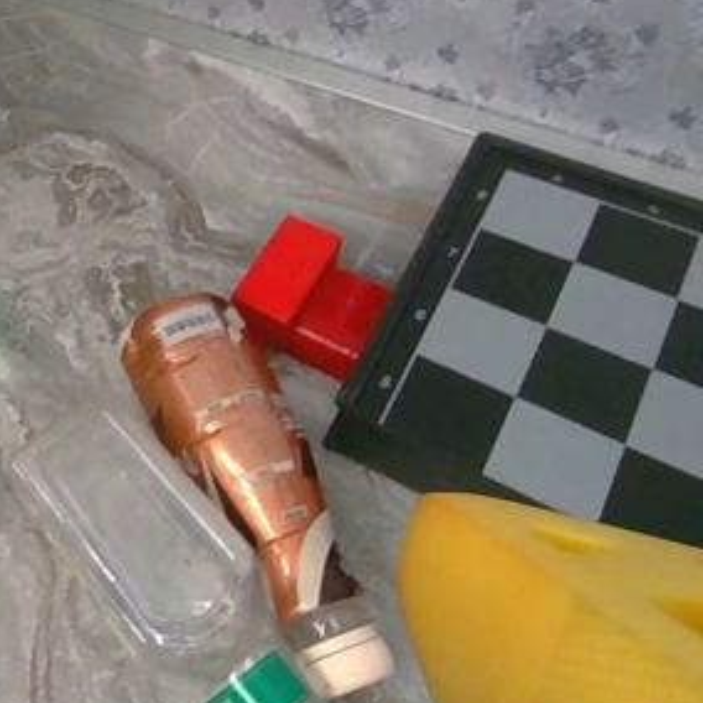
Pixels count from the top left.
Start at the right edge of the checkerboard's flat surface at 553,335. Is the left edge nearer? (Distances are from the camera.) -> Yes.
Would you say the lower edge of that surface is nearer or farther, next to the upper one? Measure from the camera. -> Nearer.
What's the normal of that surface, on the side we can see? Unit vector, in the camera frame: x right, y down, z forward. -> [0.15, -0.51, -0.85]
